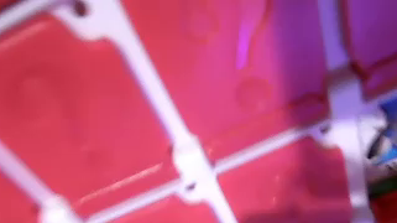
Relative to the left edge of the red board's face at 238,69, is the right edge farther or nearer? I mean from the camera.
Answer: farther
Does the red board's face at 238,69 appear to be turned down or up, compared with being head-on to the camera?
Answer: down
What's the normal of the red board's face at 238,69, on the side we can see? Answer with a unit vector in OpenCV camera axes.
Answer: x=0.14, y=0.54, z=-0.83
